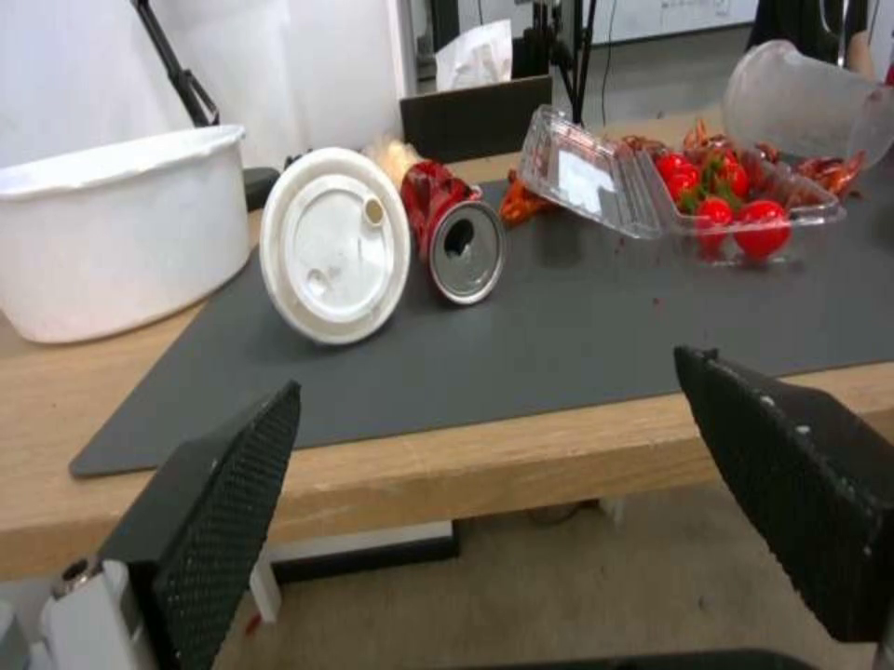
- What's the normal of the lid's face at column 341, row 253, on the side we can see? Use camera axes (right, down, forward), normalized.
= [0.27, 0.12, -0.96]
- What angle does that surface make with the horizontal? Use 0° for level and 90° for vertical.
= 74°
